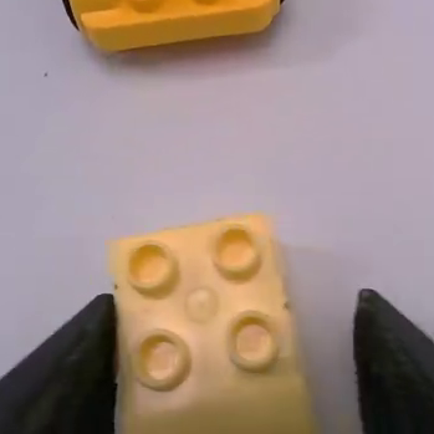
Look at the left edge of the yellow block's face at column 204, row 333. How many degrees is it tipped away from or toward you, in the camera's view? 6° away
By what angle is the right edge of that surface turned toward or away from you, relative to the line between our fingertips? 2° toward
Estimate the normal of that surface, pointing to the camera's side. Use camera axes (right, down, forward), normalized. (-0.08, -0.31, -0.95)
